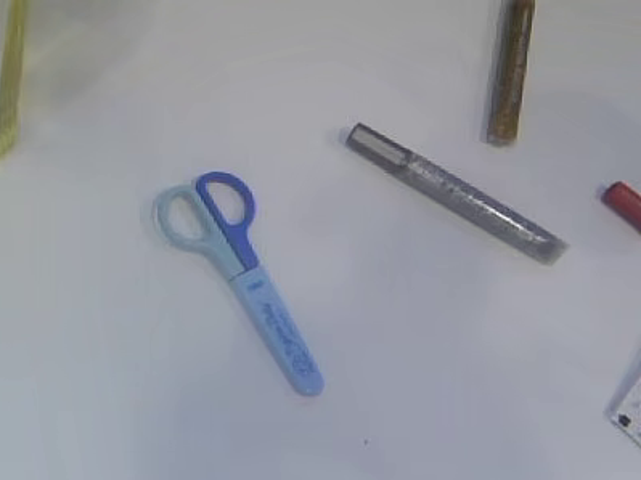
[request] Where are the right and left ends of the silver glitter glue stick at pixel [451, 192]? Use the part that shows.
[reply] [559, 256] and [350, 132]
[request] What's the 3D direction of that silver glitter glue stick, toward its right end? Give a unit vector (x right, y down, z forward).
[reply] x=0.84, y=0.52, z=0.17
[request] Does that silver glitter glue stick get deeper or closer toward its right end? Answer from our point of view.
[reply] deeper
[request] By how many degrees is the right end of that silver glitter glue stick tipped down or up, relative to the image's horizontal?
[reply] down by 31 deg
